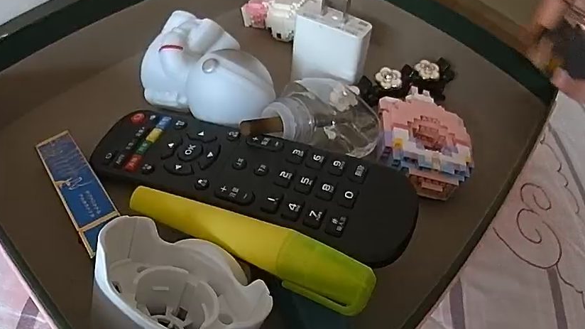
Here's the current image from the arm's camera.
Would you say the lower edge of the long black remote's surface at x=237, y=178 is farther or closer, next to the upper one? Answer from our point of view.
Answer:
closer
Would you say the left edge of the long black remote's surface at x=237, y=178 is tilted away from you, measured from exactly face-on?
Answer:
yes
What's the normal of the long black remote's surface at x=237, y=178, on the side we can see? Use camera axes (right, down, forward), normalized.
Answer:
(-0.10, -0.66, -0.74)
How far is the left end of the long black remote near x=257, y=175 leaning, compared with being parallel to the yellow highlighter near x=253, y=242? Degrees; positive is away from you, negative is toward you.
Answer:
-5
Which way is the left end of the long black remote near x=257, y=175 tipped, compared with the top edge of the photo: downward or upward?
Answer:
up
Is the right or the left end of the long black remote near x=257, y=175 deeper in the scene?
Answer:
left
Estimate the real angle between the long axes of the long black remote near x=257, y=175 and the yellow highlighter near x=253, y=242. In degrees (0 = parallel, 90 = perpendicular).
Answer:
5 degrees
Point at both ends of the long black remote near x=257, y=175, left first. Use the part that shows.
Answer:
x=96, y=134 and x=414, y=228
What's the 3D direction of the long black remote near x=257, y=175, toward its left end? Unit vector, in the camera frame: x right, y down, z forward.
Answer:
(-0.91, -0.24, 0.33)
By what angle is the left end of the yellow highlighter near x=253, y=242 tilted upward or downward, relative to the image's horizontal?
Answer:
23 degrees up
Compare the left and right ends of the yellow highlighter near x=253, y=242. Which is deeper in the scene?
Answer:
left
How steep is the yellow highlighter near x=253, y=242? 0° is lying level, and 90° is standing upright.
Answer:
13 degrees
